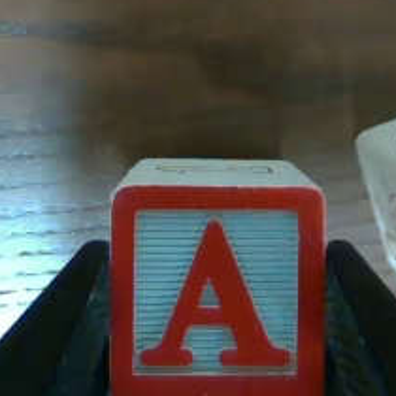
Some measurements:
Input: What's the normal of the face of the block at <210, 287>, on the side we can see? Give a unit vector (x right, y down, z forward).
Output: [0.05, 0.05, -1.00]
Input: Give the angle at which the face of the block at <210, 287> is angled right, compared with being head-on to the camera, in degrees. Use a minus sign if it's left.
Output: 4
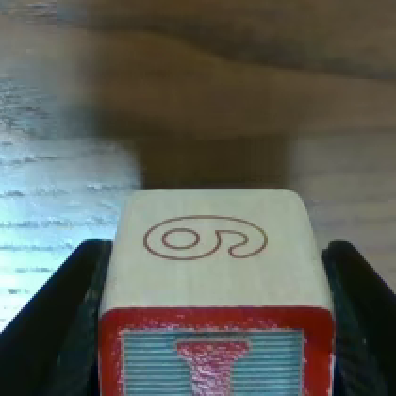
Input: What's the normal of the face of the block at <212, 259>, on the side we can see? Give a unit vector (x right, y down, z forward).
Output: [-0.03, -0.86, -0.50]
